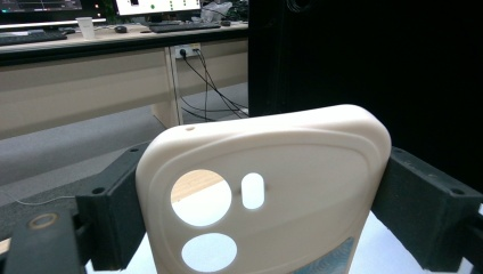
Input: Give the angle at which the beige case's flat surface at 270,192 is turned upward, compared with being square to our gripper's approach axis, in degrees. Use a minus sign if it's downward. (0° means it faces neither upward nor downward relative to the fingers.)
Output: -4
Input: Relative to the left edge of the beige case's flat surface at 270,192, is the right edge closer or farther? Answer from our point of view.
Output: Farther.
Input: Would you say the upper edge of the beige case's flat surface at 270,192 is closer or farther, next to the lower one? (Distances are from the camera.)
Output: Closer.
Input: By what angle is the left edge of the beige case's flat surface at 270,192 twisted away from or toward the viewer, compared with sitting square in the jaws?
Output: 8° toward.
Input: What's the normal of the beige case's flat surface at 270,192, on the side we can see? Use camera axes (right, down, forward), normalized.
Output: (0.14, 0.36, -0.92)
